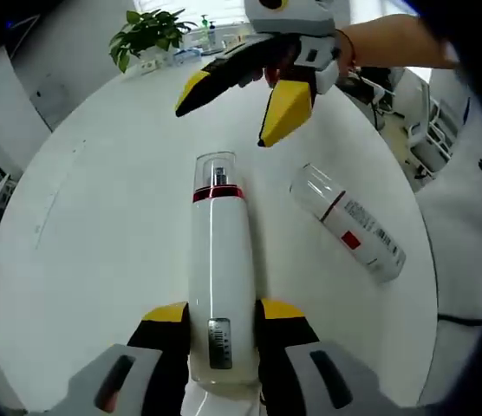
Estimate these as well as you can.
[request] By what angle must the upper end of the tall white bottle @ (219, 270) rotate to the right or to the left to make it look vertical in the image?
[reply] Turn it 2 degrees to the right.
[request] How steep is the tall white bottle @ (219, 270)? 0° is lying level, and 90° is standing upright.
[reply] 1 degree.
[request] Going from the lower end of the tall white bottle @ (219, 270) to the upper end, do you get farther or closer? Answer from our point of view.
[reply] Farther.
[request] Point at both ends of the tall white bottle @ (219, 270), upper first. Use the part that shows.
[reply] (215, 152) and (224, 385)
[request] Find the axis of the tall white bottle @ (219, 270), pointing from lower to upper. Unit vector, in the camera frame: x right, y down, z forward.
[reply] [-0.10, -0.85, 0.52]
